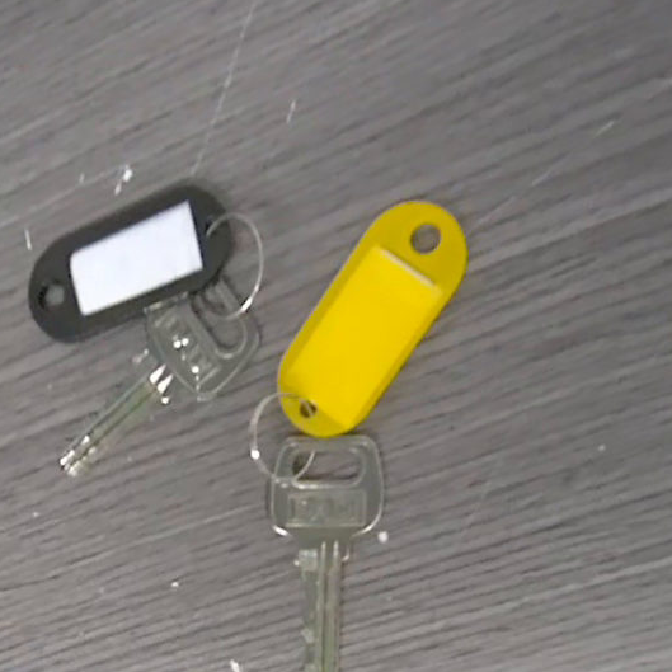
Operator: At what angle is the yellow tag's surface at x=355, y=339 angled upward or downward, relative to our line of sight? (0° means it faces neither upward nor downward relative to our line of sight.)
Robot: 14° upward
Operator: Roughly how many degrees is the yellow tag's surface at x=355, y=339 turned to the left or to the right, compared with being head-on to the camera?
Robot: 6° to the left
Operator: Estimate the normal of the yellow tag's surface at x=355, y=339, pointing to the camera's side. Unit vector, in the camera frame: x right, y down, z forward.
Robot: x=-0.13, y=-0.25, z=-0.96
